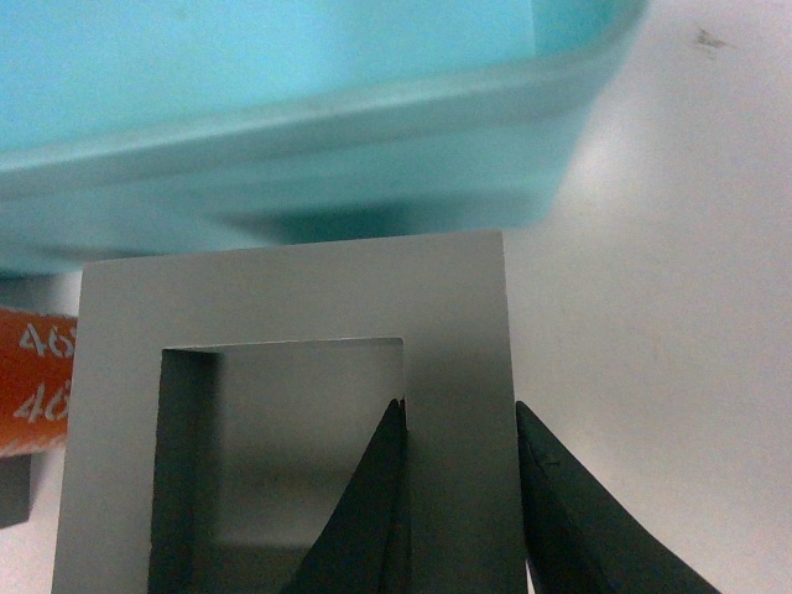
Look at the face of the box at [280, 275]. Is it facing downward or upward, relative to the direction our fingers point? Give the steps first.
Normal (right, down, forward): [-0.15, -0.19, -0.97]
Fingers: [0.01, -0.49, 0.87]
Result: up
